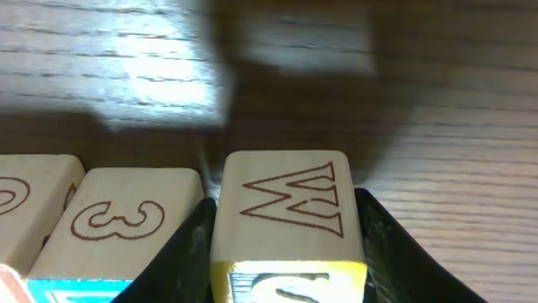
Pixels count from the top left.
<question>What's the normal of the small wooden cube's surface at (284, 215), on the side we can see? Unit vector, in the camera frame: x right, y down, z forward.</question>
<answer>x=-0.04, y=-0.70, z=-0.71</answer>
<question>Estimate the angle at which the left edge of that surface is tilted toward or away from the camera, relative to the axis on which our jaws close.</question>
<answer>2° away</answer>
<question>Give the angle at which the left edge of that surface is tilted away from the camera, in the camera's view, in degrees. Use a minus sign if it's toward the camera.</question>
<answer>1</answer>
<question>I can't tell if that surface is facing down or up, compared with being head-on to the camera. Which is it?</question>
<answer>Up</answer>
